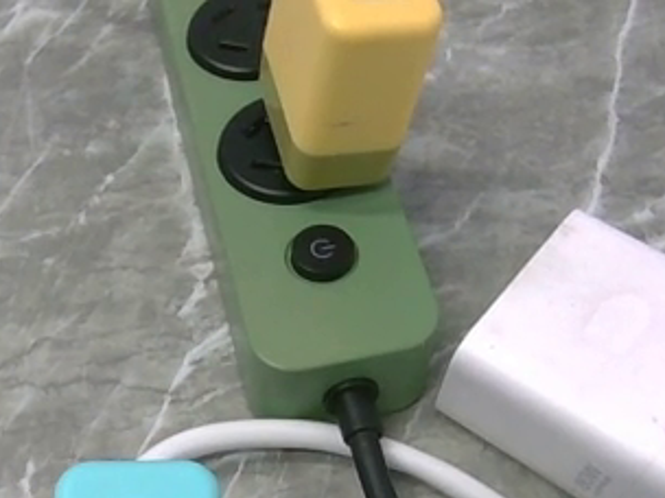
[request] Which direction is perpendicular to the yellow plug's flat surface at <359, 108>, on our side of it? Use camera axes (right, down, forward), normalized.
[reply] (0.19, 0.77, -0.61)
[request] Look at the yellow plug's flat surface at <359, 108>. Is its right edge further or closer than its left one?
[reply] further
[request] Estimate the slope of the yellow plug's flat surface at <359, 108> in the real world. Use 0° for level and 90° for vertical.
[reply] 90°
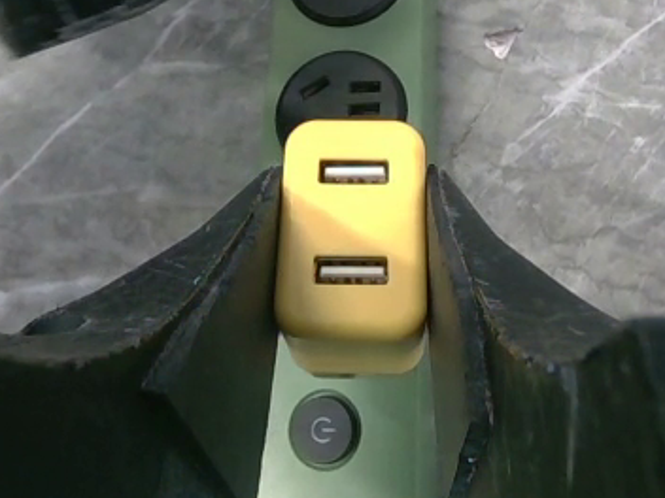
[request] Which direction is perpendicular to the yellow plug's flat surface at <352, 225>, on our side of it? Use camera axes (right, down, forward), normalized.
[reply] (-0.10, -0.24, -0.96)
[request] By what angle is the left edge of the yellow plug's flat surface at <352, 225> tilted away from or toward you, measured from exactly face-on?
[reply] away by 5°
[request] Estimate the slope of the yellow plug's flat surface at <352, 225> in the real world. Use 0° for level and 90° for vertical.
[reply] 10°
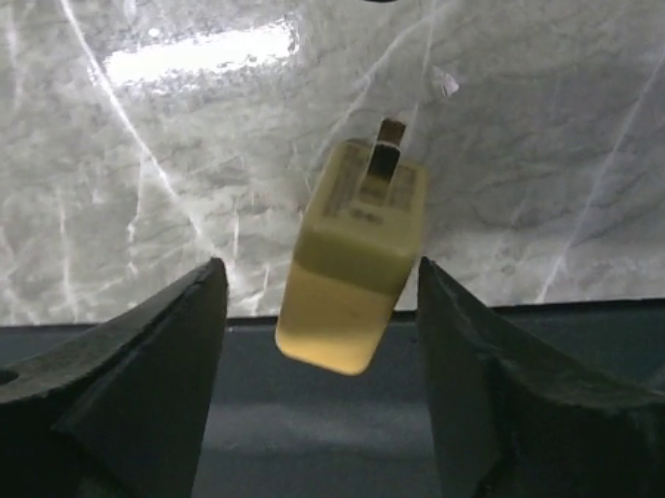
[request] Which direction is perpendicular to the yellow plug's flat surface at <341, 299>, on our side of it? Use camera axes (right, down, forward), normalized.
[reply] (-0.21, 0.58, -0.79)
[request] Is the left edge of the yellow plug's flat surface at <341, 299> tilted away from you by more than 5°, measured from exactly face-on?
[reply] yes
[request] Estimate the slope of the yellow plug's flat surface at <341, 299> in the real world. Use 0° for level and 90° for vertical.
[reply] 1°
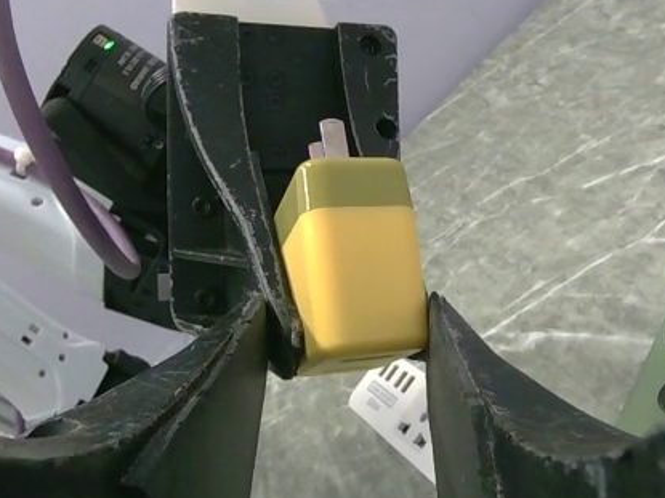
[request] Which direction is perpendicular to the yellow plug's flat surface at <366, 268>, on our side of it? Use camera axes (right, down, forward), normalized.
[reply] (0.18, -0.15, -0.97)
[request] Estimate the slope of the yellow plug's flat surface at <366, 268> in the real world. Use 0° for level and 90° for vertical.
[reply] 68°
